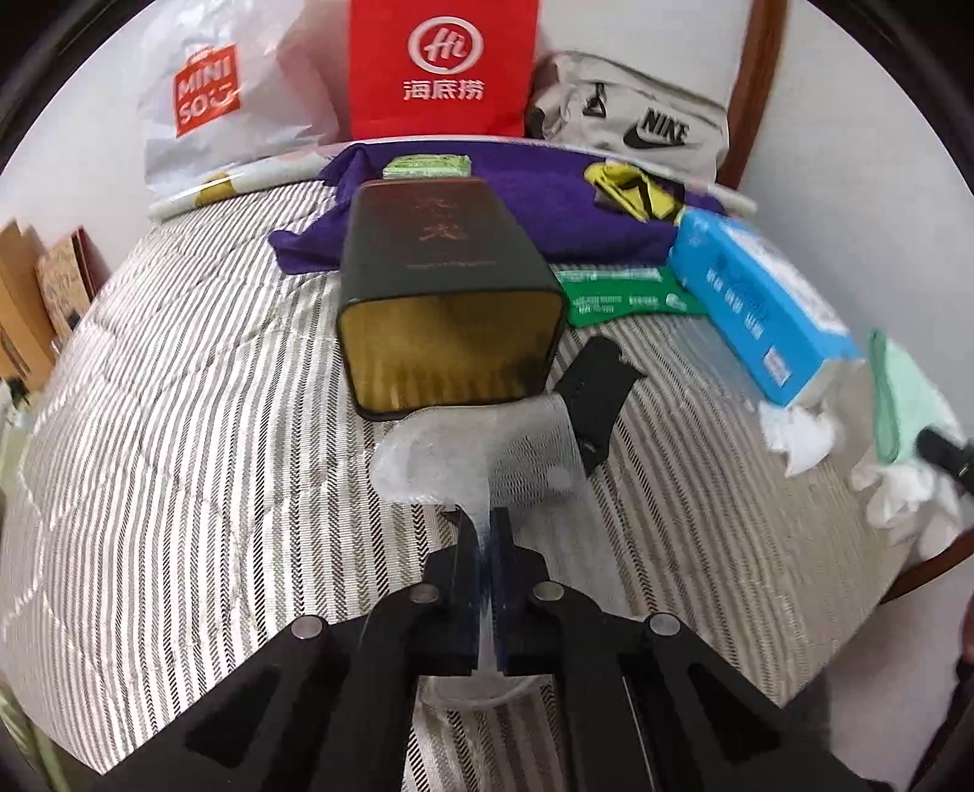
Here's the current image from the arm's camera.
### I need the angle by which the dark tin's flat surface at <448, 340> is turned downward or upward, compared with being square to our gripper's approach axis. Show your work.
Normal (right, down, forward): [0.22, 0.77, -0.60]
Fingers: [-0.03, -0.19, 0.98]
Result: Downward by 40 deg.

